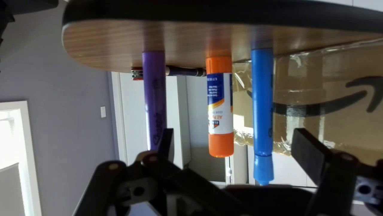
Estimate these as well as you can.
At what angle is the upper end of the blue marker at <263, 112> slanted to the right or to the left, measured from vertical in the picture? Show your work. Ends: upper <261, 39>; lower <264, 185>
Result: 1 degree to the left.
